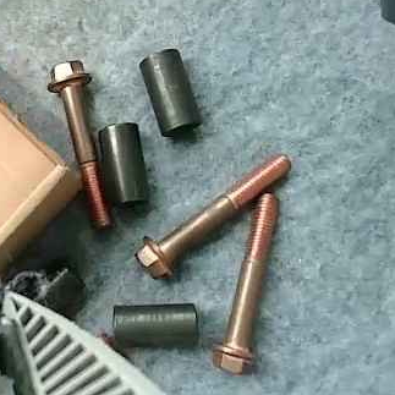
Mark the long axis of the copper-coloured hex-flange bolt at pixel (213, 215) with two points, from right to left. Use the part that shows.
(288, 158) and (144, 268)
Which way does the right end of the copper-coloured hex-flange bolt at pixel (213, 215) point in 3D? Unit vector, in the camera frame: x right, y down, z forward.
x=0.76, y=-0.61, z=0.24
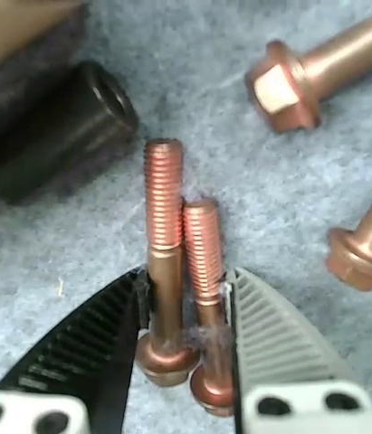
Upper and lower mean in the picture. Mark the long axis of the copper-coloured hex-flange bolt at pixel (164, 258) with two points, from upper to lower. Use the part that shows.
(161, 139) and (168, 386)
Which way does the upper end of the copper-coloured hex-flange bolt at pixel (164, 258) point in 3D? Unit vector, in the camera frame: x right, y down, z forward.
x=-0.01, y=-0.95, z=-0.32
